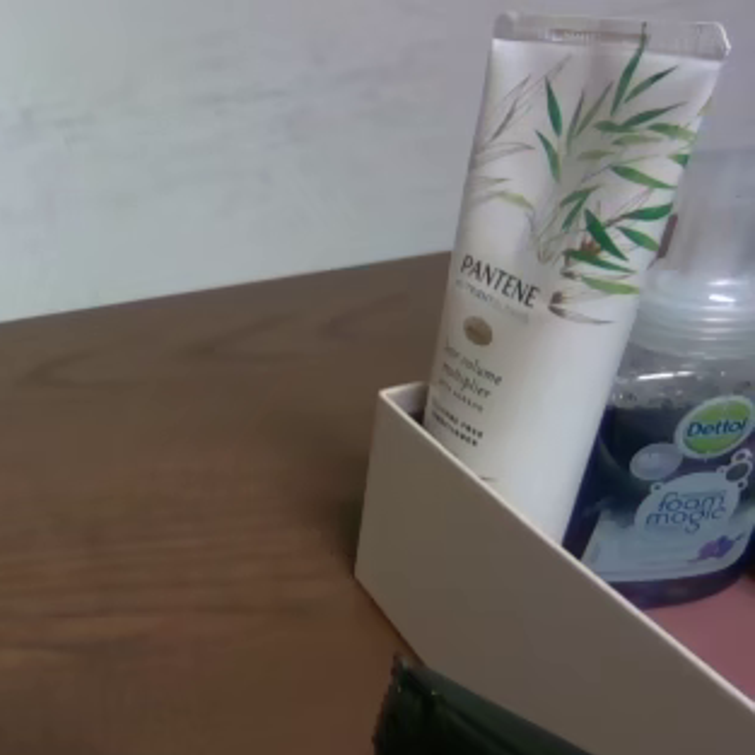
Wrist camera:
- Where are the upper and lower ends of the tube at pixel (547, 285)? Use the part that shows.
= (617, 3) and (489, 524)
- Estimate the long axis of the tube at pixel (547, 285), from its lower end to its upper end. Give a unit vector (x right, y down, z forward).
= x=0.12, y=-0.93, z=-0.35
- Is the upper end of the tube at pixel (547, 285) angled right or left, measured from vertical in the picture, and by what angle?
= 14 degrees right
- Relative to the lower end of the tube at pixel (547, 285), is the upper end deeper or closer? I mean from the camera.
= closer
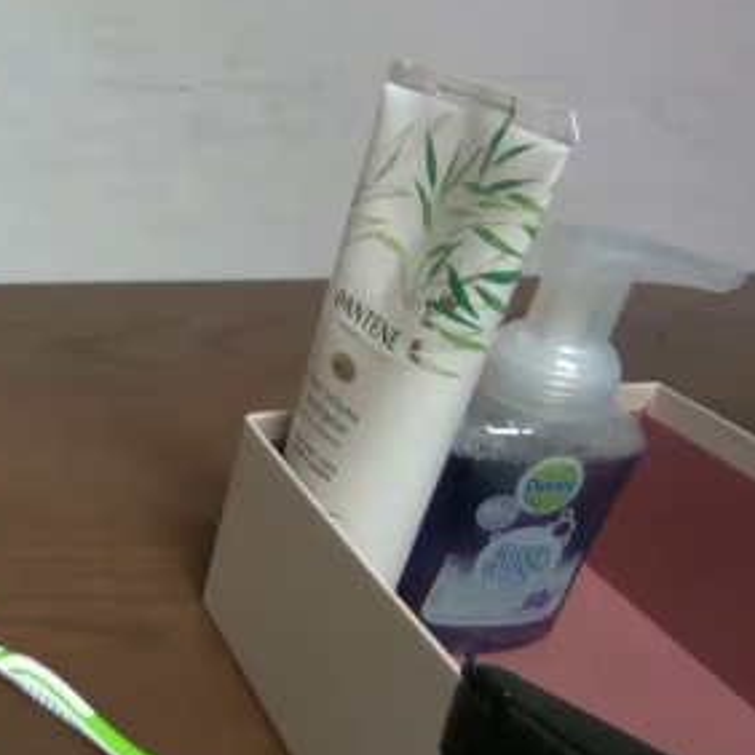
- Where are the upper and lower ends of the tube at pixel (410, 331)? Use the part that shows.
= (486, 69) and (339, 569)
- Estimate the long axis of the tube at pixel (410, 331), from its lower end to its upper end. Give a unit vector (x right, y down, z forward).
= x=0.24, y=-0.93, z=-0.28
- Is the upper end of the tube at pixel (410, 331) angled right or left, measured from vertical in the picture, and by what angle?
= 16 degrees right
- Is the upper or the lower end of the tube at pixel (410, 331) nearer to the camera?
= upper
